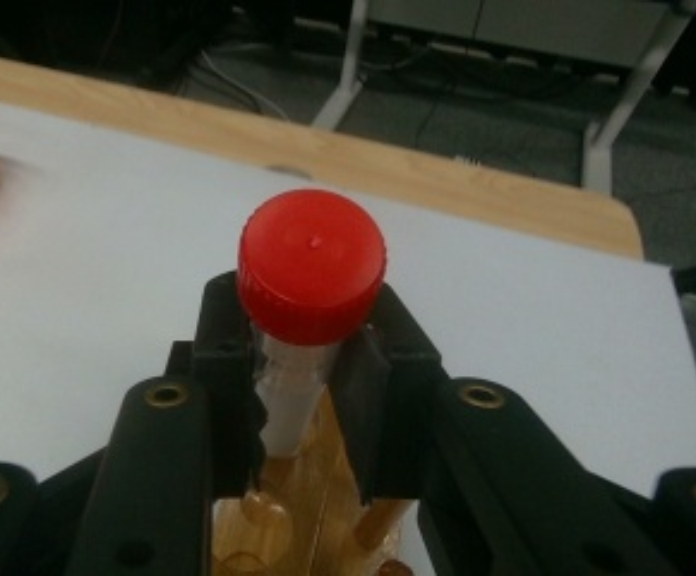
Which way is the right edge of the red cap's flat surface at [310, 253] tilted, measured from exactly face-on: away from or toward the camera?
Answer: Away from the camera
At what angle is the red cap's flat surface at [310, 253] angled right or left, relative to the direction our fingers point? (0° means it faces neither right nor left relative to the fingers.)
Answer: Right by 2°
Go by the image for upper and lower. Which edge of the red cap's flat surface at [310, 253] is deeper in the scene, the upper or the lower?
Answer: The upper edge
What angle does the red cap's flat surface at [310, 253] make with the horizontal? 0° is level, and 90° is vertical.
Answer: 15°
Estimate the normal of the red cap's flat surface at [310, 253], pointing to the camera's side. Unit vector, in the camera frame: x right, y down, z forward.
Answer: x=0.21, y=-0.45, z=-0.87
